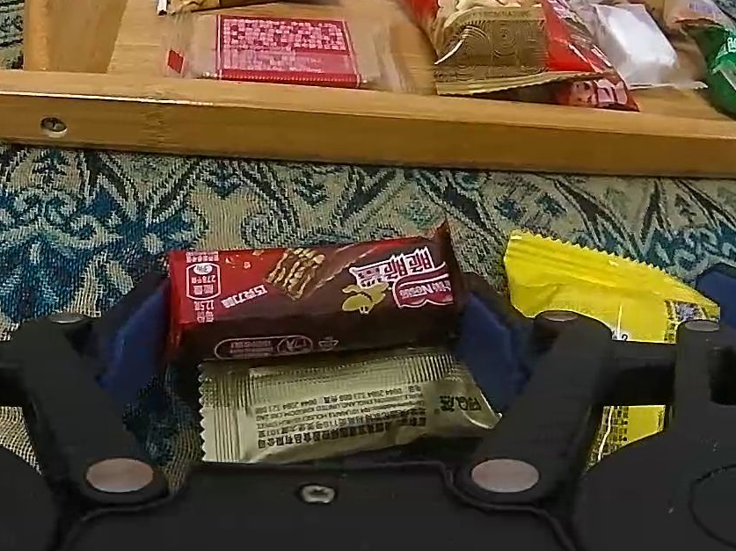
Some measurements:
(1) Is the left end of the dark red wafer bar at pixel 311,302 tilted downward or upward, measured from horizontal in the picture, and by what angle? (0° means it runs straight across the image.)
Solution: 6 degrees downward.
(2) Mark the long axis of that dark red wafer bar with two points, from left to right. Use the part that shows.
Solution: 159,314 and 464,284
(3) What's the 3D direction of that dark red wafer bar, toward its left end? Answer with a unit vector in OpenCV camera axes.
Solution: (-0.97, 0.10, -0.21)
